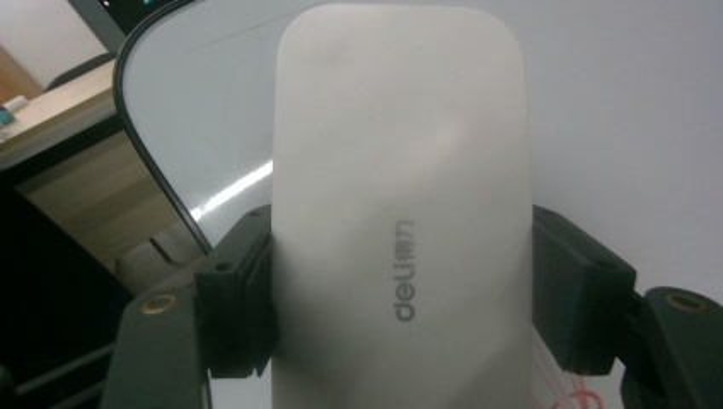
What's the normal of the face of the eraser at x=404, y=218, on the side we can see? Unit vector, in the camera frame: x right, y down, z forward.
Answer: (0.01, -0.05, -1.00)
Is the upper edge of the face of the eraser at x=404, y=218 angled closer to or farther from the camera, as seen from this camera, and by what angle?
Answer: 1 deg farther from the camera
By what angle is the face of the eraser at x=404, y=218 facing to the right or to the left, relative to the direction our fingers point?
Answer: 1 deg to the right
